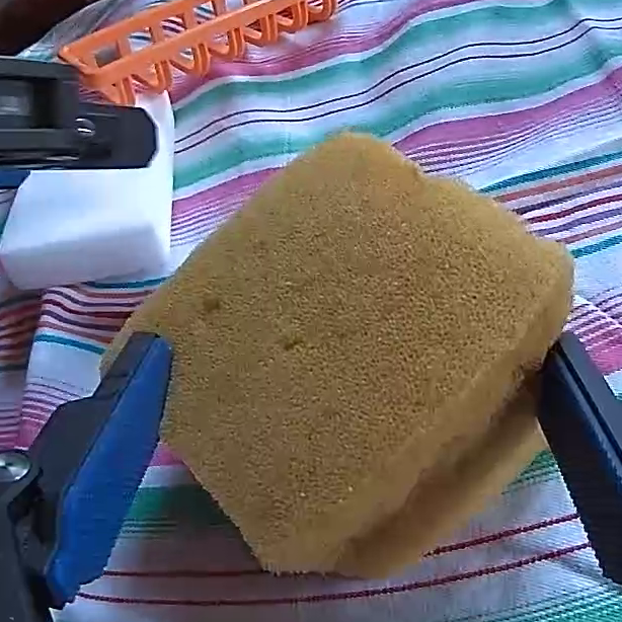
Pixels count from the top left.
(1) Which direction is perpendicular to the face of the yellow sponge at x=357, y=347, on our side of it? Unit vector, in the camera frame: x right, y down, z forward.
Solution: [-0.36, -0.32, -0.87]
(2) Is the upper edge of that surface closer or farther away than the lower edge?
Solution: farther away
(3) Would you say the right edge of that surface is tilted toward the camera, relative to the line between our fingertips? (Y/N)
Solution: Y
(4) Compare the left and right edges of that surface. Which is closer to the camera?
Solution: the right edge
